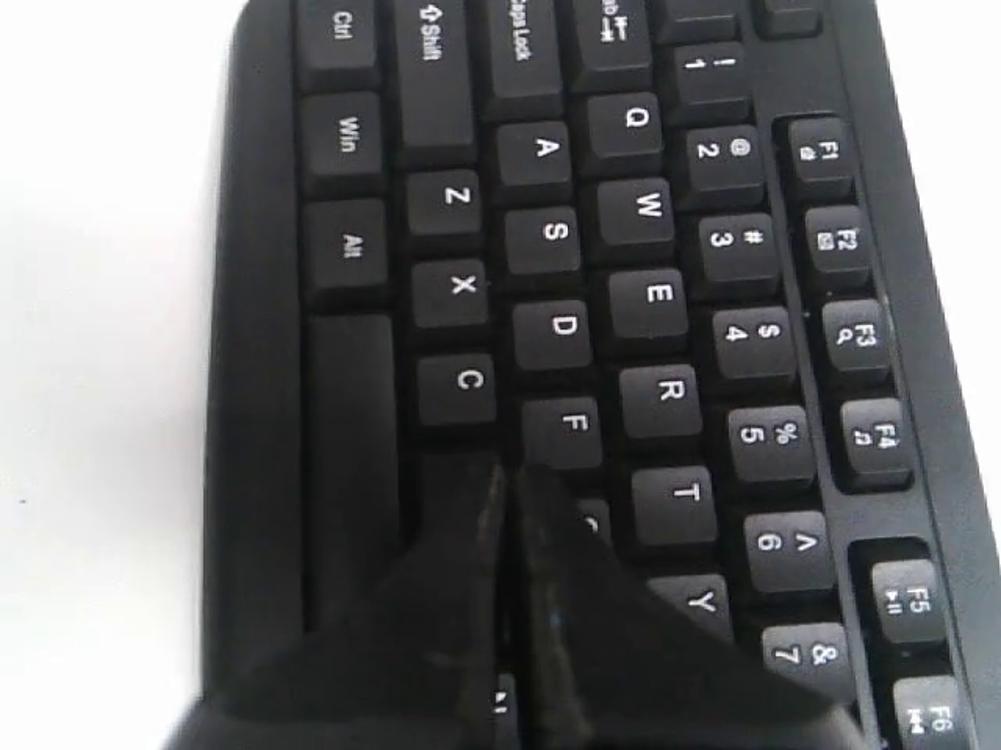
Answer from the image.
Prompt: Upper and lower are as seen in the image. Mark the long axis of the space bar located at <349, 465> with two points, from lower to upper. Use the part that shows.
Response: <348, 625> and <350, 315>

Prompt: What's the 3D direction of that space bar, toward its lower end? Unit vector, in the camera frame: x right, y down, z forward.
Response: x=0.04, y=0.98, z=-0.18

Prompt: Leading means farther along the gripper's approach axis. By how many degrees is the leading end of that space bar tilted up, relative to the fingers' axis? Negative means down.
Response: 57

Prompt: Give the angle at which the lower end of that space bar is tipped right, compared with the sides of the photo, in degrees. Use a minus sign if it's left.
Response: 0

